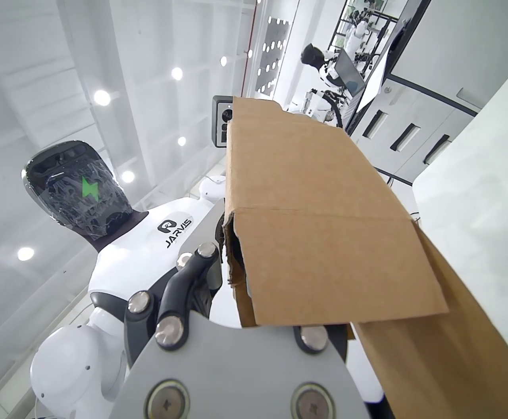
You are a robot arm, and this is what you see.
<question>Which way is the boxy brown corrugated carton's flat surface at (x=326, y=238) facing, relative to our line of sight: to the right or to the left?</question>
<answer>right</answer>
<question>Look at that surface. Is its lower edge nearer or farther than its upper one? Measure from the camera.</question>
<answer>nearer</answer>
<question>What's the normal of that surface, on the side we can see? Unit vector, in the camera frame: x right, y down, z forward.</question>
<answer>x=0.09, y=-0.57, z=-0.82</answer>
